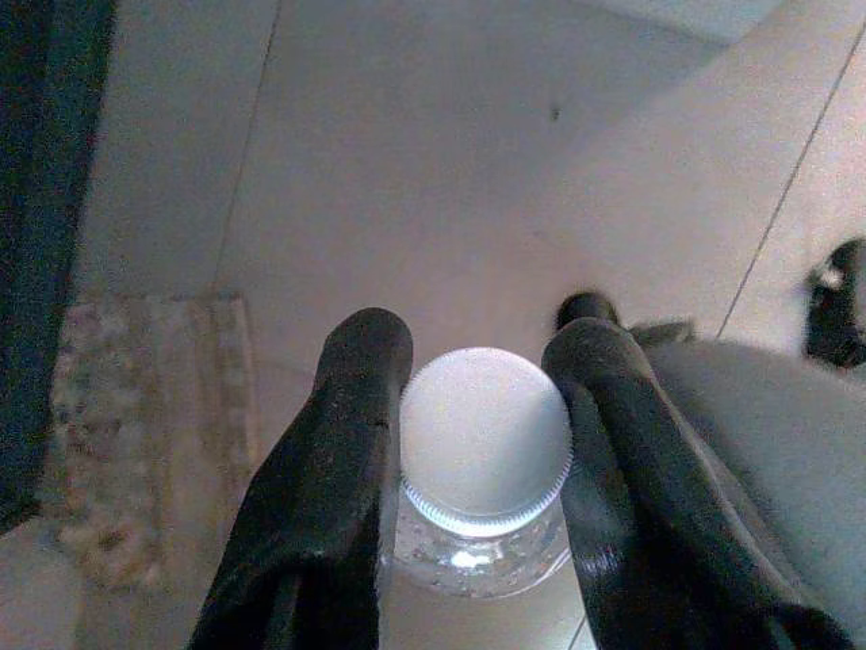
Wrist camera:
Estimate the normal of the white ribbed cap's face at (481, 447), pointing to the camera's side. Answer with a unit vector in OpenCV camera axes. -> (-0.02, -0.12, -0.99)
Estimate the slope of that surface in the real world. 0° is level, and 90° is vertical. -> 17 deg
